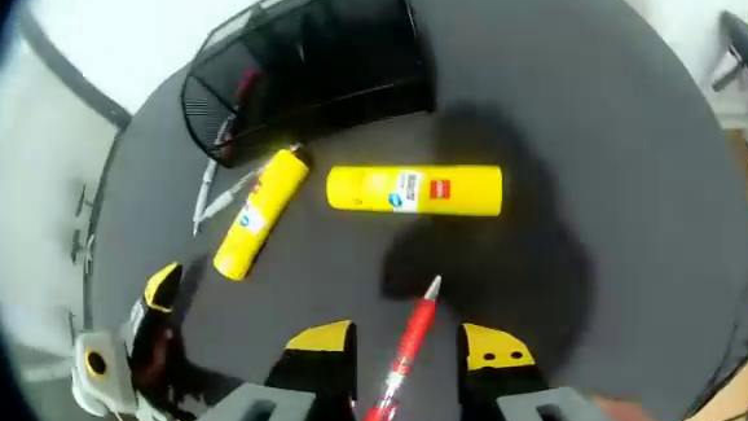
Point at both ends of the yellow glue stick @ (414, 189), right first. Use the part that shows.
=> (501, 191) and (326, 187)
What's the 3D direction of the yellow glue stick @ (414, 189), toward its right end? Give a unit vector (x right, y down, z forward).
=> x=0.93, y=0.04, z=-0.37
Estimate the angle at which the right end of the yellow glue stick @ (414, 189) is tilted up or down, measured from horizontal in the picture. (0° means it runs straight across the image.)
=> down by 1°
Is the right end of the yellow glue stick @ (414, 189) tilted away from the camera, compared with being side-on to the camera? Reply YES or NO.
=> NO
